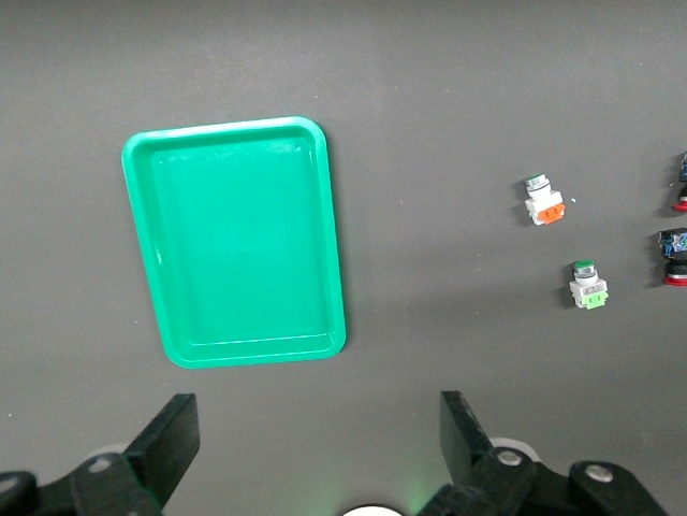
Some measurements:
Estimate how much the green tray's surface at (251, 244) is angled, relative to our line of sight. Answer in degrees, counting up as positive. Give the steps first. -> Normal (right, down, forward): [-0.02, 0.25, -0.97]
Result: -13
